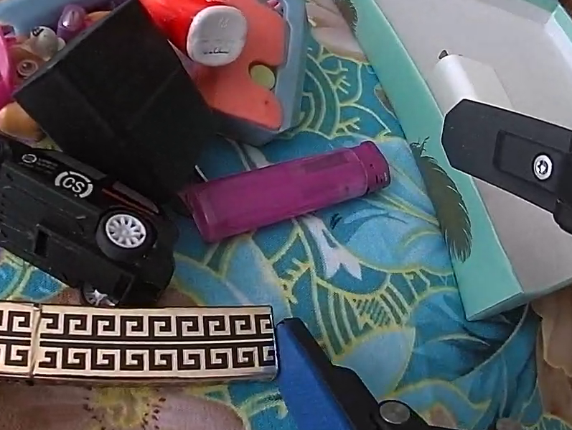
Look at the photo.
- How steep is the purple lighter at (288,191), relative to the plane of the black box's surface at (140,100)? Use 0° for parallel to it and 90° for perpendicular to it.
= 30°
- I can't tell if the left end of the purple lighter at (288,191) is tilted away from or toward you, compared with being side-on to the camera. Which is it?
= toward
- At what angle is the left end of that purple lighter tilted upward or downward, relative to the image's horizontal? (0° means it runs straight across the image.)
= down by 16°
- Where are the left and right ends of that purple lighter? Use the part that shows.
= (187,219) and (387,162)
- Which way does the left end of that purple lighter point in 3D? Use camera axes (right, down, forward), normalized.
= (-0.83, 0.25, -0.50)
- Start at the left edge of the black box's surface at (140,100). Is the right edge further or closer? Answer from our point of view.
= further
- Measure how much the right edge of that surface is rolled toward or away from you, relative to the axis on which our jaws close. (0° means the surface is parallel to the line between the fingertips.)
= away by 40°
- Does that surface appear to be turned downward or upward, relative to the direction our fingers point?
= up
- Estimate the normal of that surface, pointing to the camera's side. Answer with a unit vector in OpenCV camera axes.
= (0.88, -0.04, -0.47)
